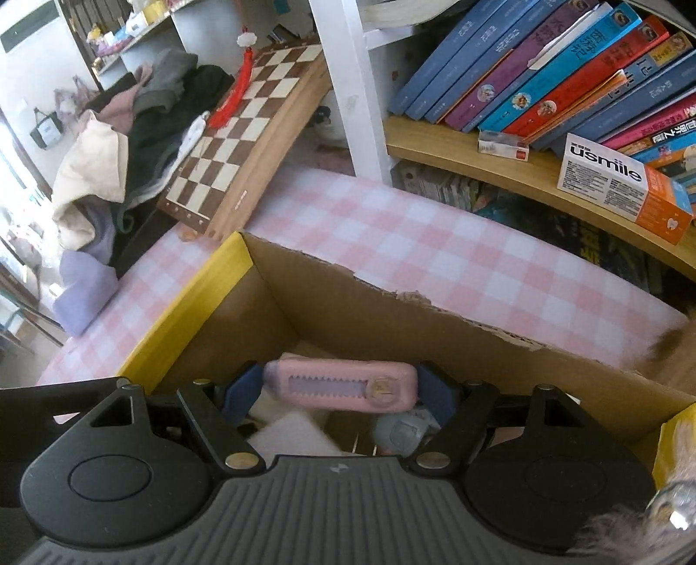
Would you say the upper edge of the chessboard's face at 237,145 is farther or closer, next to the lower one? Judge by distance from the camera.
farther
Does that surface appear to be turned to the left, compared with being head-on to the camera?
yes
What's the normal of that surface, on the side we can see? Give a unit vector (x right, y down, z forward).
x=-0.42, y=-0.25, z=-0.87
